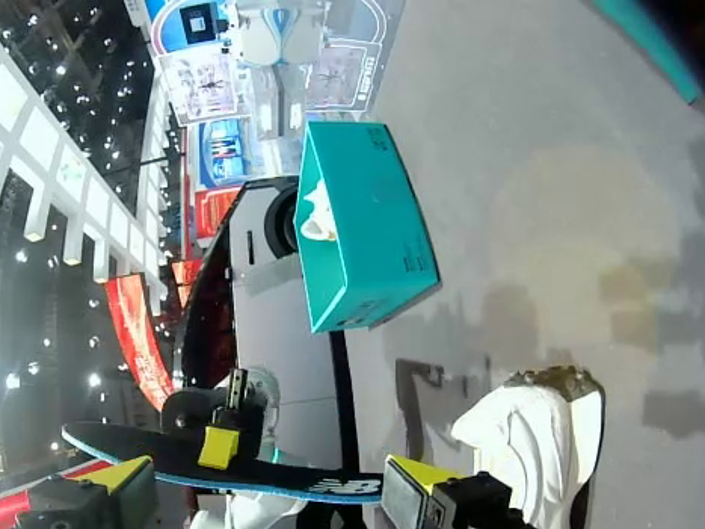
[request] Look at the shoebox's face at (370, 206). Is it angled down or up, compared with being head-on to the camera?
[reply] Up
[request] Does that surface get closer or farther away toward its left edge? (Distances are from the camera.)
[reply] Closer
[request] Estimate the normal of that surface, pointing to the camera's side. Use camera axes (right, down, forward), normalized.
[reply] (0.27, -0.37, -0.89)
